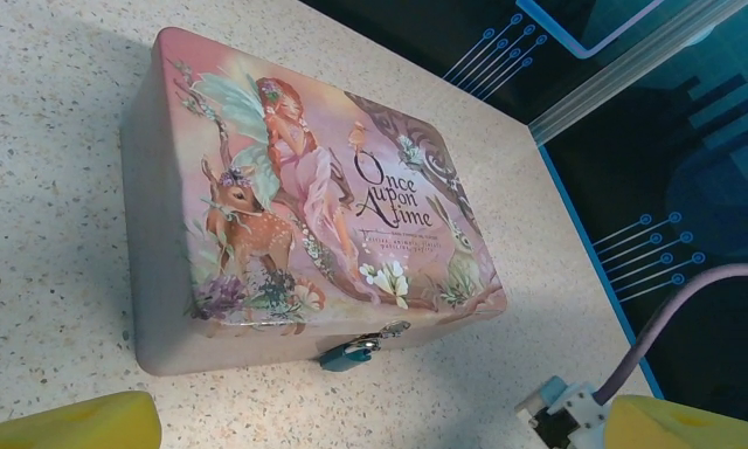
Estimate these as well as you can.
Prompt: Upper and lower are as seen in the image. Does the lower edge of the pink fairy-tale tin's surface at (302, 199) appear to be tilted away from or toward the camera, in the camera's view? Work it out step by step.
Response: Normal (right, down, forward): (0.64, -0.48, -0.60)
Result: toward

